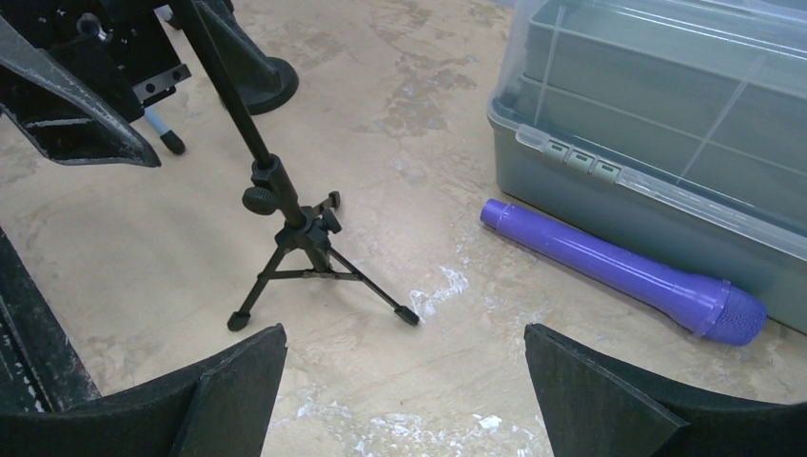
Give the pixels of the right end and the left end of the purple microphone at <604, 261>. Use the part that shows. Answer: <760, 330> and <483, 208>
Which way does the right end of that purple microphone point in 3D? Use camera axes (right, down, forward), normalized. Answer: [0.79, 0.40, -0.47]
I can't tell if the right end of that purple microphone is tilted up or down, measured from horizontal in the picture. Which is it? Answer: Down.
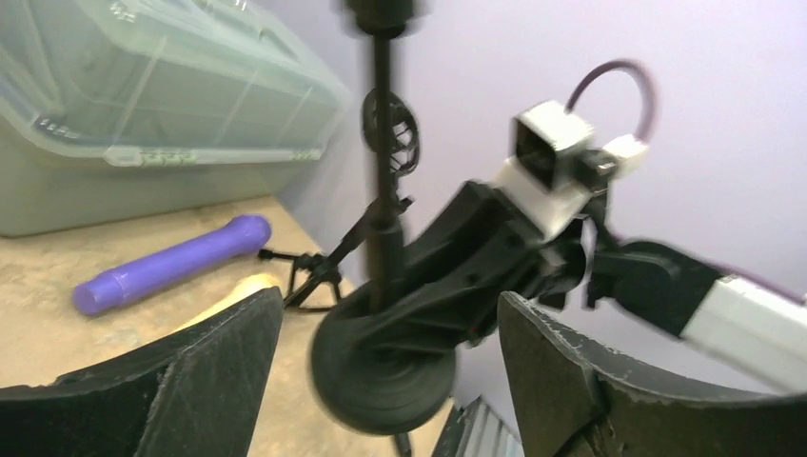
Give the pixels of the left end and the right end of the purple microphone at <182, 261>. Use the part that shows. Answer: <74, 304> and <270, 225>
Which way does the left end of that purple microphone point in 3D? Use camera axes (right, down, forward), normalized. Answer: [-0.26, 0.23, -0.94]
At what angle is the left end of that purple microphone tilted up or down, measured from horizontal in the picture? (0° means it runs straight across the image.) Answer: Down by 22 degrees.
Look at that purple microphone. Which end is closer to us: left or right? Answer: The left end.
